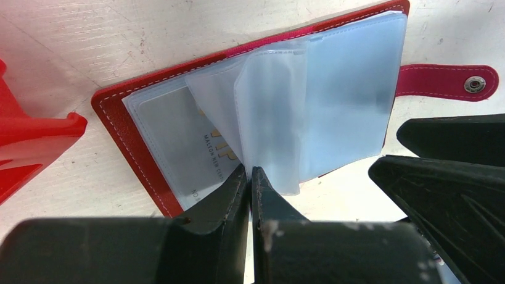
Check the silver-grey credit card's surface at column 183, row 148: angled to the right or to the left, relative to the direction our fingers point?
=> Right
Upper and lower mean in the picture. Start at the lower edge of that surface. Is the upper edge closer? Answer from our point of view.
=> Yes
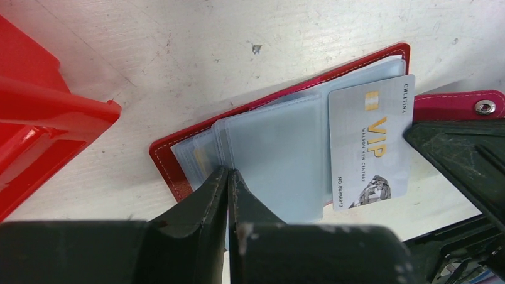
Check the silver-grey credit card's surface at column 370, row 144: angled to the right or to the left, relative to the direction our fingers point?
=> Right
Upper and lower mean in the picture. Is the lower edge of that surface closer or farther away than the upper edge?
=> Farther away
